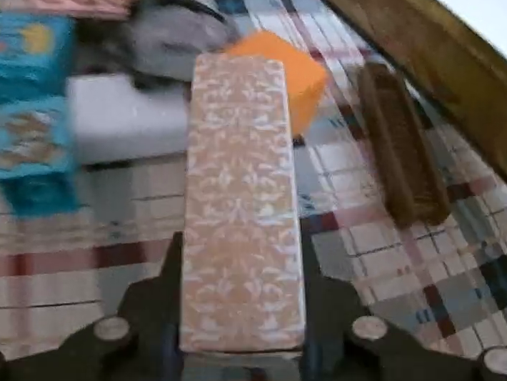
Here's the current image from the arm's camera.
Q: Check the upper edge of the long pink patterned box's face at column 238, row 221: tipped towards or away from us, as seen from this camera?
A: Away from us
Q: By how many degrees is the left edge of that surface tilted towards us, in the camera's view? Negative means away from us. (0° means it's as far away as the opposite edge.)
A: 1
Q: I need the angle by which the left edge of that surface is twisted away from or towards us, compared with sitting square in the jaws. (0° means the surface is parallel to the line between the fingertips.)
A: 0°
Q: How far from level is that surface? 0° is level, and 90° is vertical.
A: 11°
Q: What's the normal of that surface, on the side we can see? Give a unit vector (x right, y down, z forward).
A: [0.04, -0.42, -0.91]
